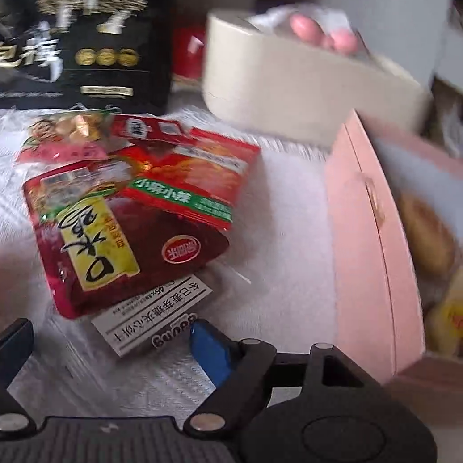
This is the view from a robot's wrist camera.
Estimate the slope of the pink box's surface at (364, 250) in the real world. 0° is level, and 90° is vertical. 88°
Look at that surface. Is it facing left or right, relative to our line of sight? left
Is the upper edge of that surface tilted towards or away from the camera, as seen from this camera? away
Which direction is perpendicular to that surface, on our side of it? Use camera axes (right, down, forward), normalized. x=-0.96, y=-0.27, z=-0.09
